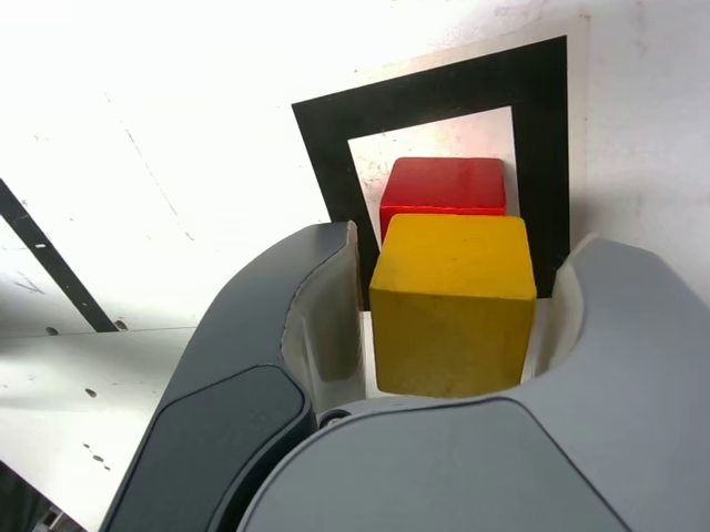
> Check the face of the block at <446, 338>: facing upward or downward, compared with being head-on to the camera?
downward
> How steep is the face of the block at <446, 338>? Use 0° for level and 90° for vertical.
8°
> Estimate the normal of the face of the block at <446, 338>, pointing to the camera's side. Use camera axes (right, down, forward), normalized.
[-0.21, 0.46, -0.86]
